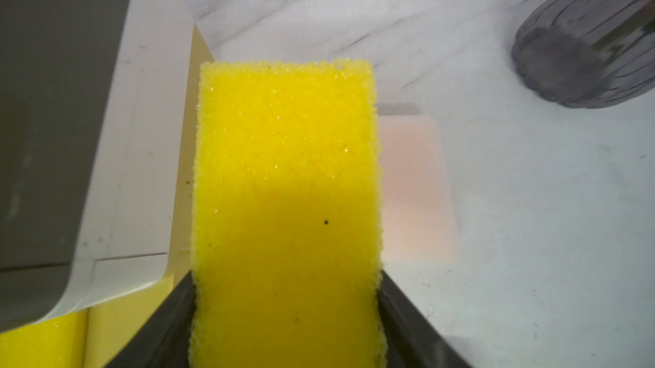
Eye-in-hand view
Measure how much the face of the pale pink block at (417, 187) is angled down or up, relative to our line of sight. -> 11° up
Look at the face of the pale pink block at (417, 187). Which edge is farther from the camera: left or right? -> Right
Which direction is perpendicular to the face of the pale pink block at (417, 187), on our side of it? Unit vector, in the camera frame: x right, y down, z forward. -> x=0.09, y=-0.16, z=-0.98
